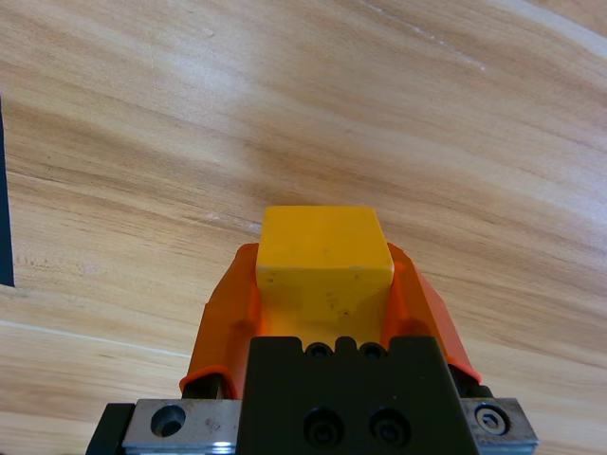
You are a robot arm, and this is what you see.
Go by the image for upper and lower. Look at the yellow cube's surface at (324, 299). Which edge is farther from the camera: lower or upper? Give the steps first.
Normal (right, down, forward): (-0.02, 0.52, -0.85)
Result: Lower
